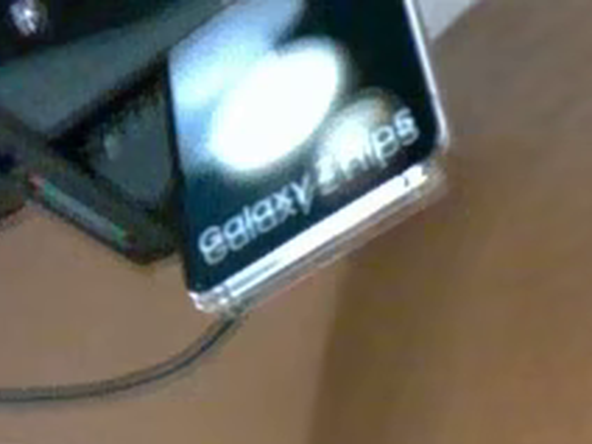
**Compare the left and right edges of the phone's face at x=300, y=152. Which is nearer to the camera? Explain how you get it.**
Normal (right, down, forward): (-0.65, -0.44, -0.62)
Result: Right

